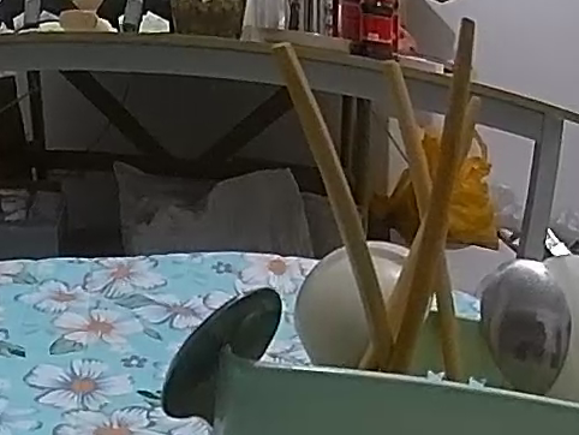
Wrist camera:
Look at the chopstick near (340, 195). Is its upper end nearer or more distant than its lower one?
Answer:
Nearer
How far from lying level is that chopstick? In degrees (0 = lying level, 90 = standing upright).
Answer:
62 degrees
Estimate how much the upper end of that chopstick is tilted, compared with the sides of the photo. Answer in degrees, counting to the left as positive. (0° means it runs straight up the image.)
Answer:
19
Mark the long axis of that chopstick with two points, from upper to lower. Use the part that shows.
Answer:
(279, 44) and (386, 352)
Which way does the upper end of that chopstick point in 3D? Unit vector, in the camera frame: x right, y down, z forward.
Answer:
[-0.30, -0.87, -0.38]
